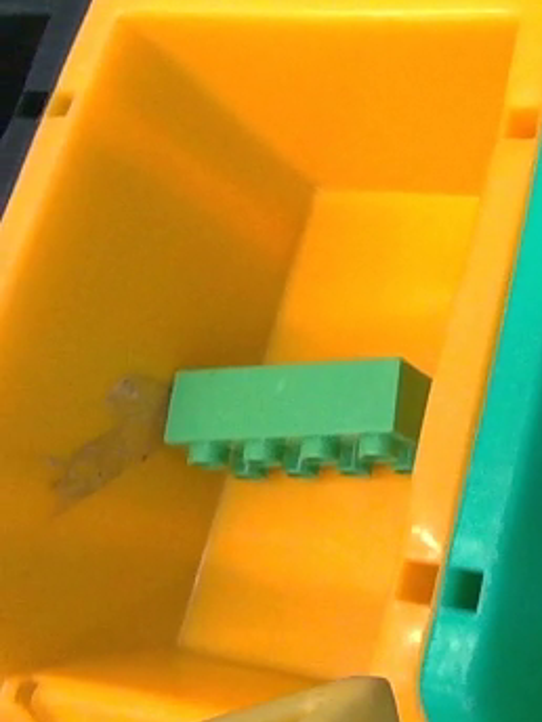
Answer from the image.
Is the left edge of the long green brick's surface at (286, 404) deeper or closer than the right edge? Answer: deeper
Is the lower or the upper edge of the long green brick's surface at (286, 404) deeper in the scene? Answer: upper
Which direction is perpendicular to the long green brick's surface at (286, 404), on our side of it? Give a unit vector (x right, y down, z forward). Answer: (-0.58, -0.31, -0.75)
